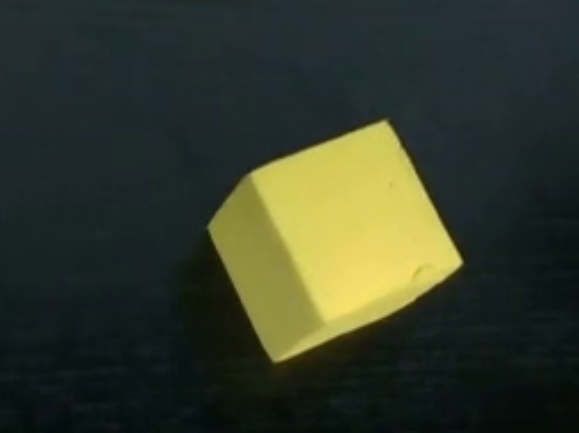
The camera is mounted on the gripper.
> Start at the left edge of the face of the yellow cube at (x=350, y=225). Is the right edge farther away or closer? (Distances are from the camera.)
farther away
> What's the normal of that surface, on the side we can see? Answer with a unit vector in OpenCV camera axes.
(0.32, -0.22, -0.92)
